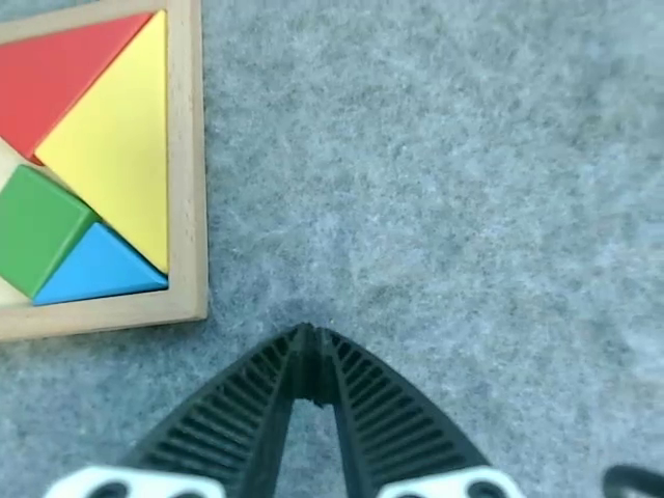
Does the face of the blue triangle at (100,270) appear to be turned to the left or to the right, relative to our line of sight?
To the left
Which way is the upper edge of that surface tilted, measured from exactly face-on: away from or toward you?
Away from me
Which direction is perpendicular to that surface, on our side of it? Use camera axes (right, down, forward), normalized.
x=-0.18, y=-0.20, z=-0.96
